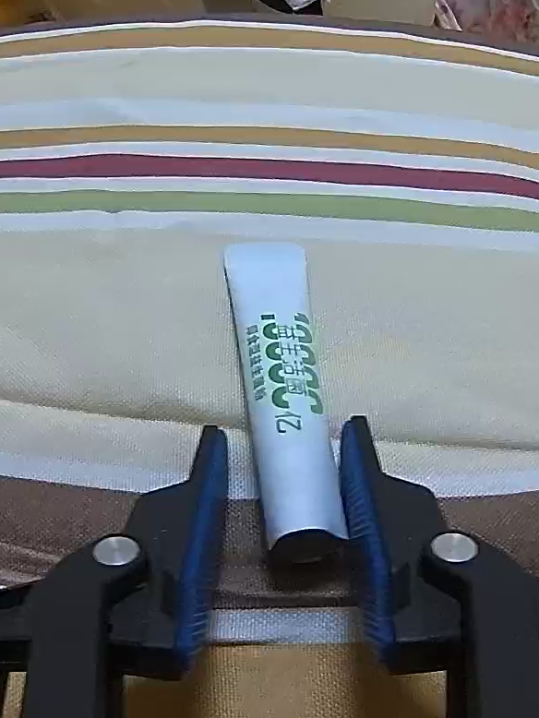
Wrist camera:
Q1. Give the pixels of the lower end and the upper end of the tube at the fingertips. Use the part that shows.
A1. (309, 565) and (263, 240)

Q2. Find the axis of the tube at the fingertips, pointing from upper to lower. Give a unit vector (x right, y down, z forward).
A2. [0.10, 0.78, -0.61]

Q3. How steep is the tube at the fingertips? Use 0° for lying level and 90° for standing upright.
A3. 5 degrees.

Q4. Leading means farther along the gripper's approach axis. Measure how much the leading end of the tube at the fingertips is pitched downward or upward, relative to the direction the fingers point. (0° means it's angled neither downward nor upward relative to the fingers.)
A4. Upward by 31 degrees.

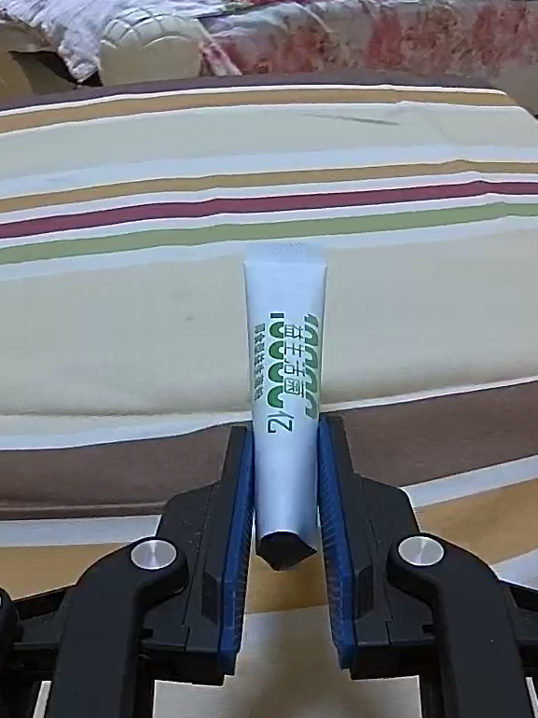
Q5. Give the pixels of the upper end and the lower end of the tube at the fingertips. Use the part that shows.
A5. (284, 244) and (284, 570)

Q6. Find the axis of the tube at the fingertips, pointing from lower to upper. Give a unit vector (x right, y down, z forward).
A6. [0.02, -0.80, 0.61]

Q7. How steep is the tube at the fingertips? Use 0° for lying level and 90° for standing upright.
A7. 1 degree.

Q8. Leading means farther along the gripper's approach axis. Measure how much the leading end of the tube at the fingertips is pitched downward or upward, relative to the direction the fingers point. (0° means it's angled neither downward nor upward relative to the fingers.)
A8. Upward by 32 degrees.

